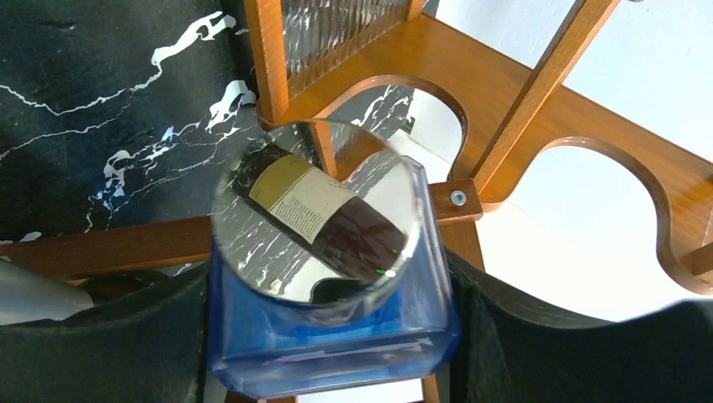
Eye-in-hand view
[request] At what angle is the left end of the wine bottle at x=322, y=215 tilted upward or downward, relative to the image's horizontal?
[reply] 38 degrees up.
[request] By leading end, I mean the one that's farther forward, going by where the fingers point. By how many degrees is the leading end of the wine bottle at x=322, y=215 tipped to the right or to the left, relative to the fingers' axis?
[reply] 49 degrees left.
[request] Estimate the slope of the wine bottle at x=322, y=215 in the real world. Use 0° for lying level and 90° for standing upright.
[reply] 86 degrees.
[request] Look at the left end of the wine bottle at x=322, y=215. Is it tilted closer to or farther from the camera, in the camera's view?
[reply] Farther.
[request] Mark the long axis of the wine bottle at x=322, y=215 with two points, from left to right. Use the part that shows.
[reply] x=247, y=156 and x=396, y=272
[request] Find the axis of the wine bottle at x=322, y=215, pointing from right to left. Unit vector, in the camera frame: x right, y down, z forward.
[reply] x=-0.76, y=-0.56, z=0.34
